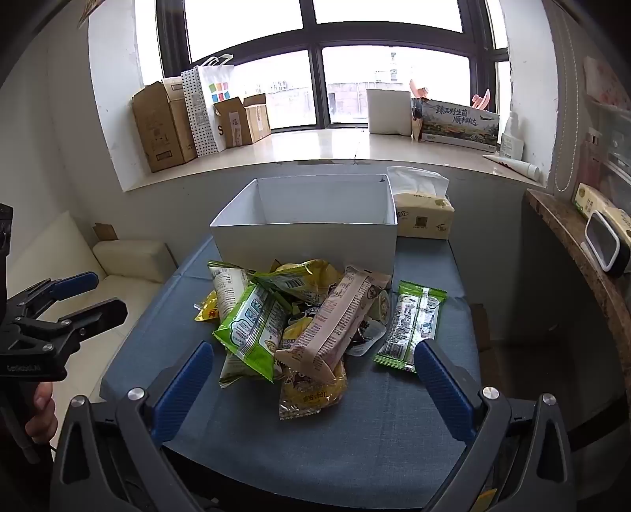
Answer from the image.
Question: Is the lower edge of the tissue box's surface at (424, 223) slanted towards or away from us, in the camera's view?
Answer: Away.

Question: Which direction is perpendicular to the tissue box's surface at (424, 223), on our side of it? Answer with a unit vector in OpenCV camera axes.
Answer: x=-0.20, y=0.61, z=-0.77

